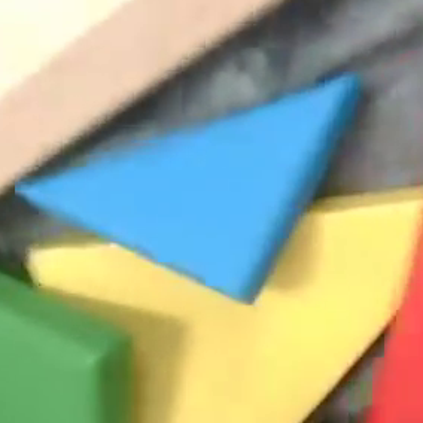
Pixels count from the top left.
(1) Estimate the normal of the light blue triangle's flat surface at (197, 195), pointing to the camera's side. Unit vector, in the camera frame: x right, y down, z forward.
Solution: x=-0.24, y=-0.23, z=-0.94
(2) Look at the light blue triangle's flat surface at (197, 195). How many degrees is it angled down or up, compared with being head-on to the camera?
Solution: up by 15°
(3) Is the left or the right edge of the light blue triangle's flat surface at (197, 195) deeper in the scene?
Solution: the left edge
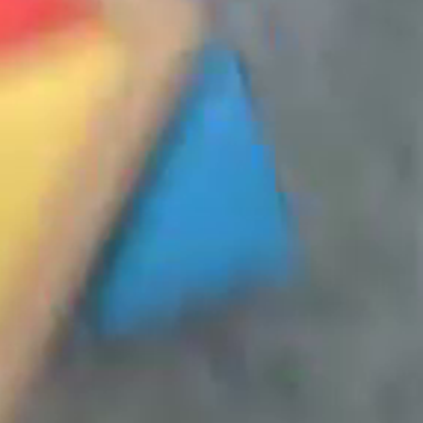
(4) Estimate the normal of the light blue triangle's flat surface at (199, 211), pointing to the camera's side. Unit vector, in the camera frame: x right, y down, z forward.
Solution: x=0.43, y=0.06, z=-0.90
